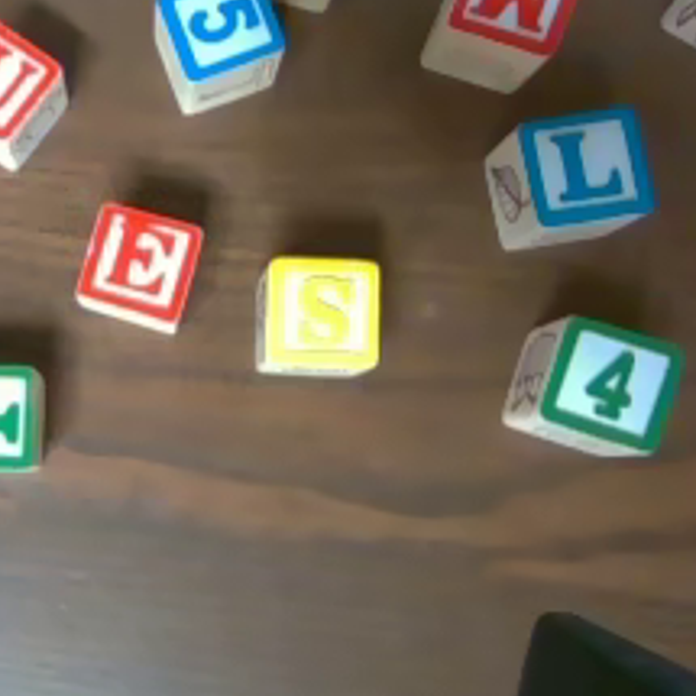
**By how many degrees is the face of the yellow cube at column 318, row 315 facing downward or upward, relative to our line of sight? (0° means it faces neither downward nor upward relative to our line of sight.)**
up by 8°

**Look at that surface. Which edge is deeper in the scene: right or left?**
right

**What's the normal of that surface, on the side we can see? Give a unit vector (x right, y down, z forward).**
x=0.17, y=-0.11, z=-0.98

